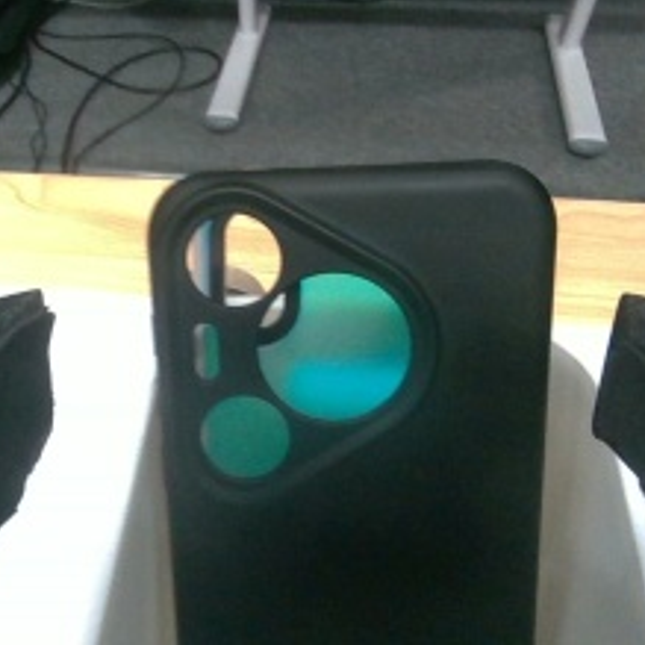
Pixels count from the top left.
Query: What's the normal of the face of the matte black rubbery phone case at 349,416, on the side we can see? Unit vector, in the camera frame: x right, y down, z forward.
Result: [0.08, 0.20, -0.98]
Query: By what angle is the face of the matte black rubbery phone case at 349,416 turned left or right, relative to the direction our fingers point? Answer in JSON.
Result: {"direction": "left", "degrees": 1}
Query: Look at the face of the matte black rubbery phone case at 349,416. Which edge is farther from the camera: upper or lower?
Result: The lower edge.
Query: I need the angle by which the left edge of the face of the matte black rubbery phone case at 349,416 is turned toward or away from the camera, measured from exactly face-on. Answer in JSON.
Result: {"direction": "toward", "degrees": 7}
